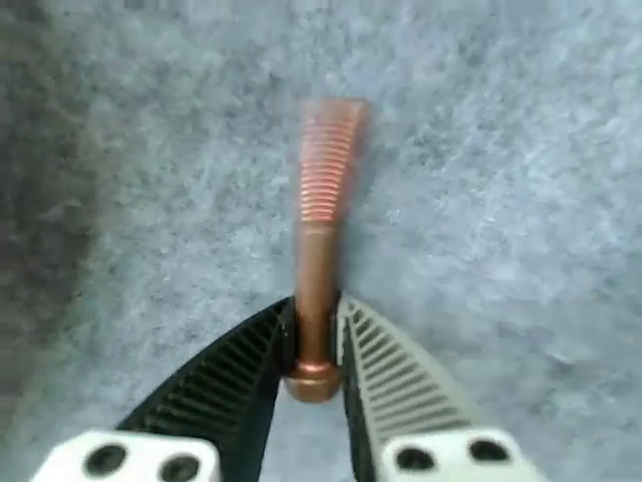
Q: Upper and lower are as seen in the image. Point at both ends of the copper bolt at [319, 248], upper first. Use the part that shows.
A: [332, 98] and [307, 401]
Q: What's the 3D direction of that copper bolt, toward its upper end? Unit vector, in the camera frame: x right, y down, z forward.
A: [0.07, -0.92, -0.38]
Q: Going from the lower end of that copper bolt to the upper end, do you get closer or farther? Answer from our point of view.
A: Closer.
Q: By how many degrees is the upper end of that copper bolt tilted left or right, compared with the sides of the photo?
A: 5 deg right.
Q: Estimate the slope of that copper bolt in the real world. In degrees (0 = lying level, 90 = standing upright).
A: 1 deg.
